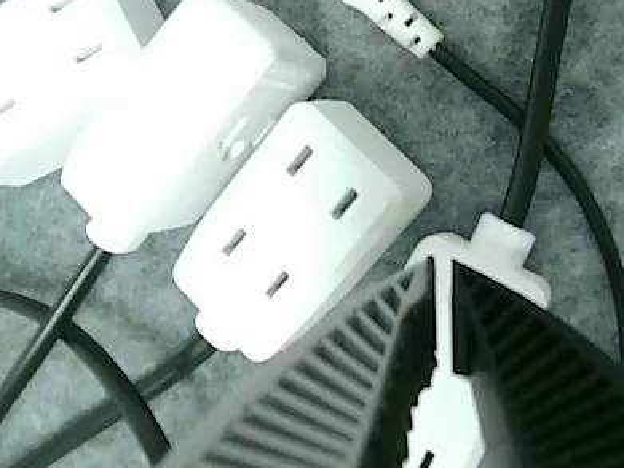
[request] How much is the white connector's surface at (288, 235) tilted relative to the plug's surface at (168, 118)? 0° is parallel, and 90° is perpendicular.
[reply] 11 degrees
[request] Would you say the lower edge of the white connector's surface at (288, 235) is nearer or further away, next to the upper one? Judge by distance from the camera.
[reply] further away
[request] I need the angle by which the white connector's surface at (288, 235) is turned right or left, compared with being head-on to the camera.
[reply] 26 degrees left
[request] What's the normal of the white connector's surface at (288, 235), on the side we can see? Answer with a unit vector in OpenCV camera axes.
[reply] x=-0.41, y=0.16, z=-0.90
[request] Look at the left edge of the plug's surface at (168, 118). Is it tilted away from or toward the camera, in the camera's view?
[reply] away from the camera
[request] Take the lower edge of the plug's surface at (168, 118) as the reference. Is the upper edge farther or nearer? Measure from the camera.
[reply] nearer
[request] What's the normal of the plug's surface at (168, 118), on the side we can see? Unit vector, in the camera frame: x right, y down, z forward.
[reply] x=-0.30, y=0.32, z=-0.90
